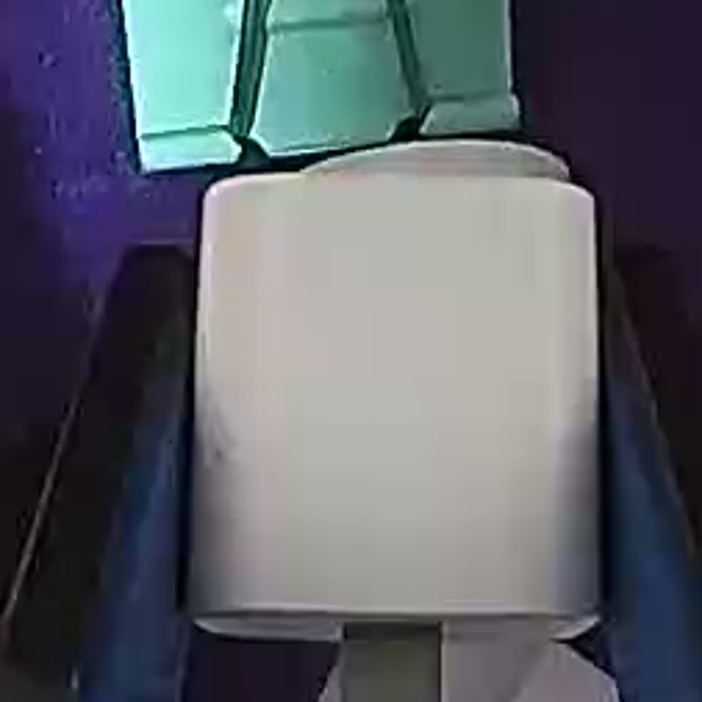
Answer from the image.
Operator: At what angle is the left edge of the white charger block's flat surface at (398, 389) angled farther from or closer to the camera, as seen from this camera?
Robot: 0 degrees
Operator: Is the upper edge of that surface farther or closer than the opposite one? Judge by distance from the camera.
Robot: farther
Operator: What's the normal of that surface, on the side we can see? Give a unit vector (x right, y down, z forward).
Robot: x=-0.03, y=-0.17, z=-0.98
